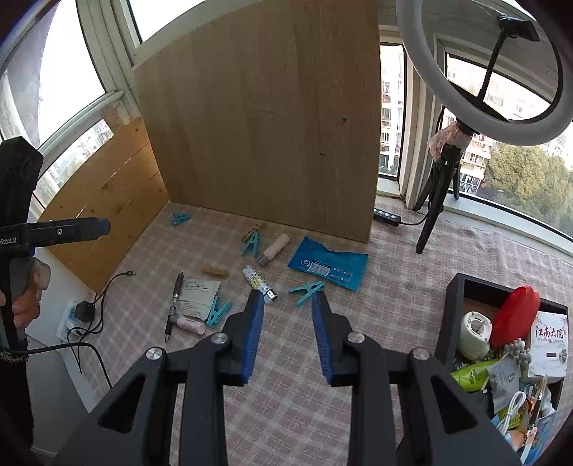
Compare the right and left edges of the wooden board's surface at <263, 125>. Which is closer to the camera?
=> right
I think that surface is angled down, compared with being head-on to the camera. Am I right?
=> yes
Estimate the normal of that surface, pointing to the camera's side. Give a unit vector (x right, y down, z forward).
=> [-0.45, 0.59, -0.67]
